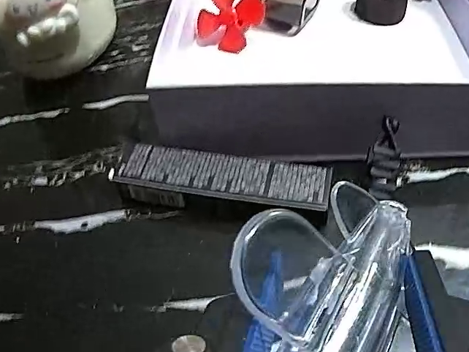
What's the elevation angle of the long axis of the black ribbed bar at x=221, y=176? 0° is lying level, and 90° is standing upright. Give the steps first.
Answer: Ends: right x=331, y=190; left x=111, y=160
Axis, left to right (right, down, forward): [0.97, 0.13, -0.21]
Up: [-0.10, -0.60, -0.79]
Result: 0 degrees.
